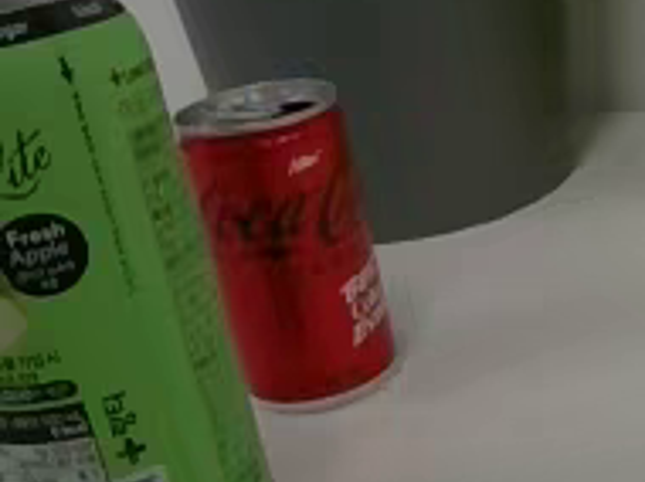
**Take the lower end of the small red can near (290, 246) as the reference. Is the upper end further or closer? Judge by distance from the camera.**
closer

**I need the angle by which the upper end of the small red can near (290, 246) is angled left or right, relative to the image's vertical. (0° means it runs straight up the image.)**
13 degrees left

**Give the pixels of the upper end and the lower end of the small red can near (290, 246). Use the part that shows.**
(252, 84) and (327, 405)

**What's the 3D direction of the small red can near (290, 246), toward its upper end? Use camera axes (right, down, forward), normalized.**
x=-0.19, y=-0.91, z=-0.36

